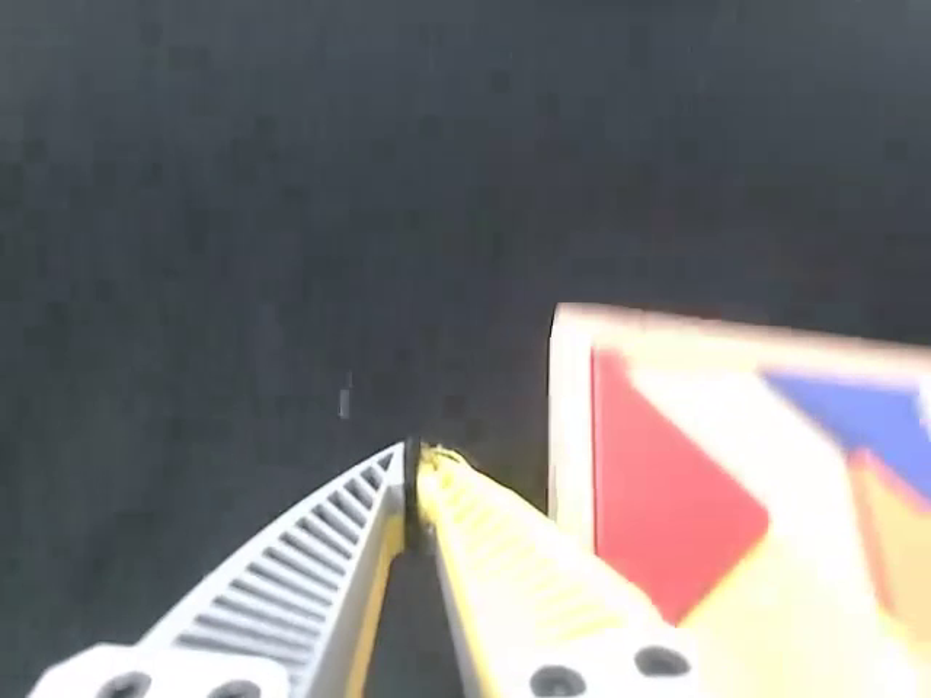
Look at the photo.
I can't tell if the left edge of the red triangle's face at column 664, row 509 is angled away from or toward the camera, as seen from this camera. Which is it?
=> toward
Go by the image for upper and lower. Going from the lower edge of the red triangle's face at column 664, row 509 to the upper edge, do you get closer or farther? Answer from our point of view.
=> farther
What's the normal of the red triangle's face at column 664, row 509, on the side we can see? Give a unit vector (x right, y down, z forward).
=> x=0.10, y=-0.50, z=-0.86
